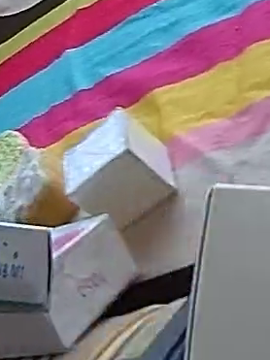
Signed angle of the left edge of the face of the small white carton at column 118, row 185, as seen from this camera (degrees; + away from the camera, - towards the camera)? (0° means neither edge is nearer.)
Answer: -8
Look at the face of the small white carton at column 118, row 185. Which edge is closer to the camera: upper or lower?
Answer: upper
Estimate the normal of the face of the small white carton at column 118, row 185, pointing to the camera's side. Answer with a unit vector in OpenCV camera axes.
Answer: [0.13, 0.60, -0.79]
